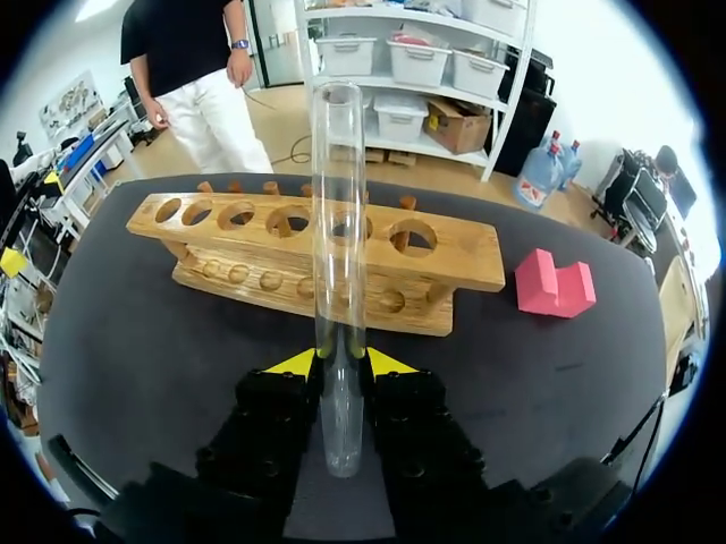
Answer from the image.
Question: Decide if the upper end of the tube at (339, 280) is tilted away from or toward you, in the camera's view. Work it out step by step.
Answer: Ends: upper (341, 82); lower (342, 477)
Axis, lower to upper (right, down, forward): (0.01, -0.99, -0.11)
Result: Toward.

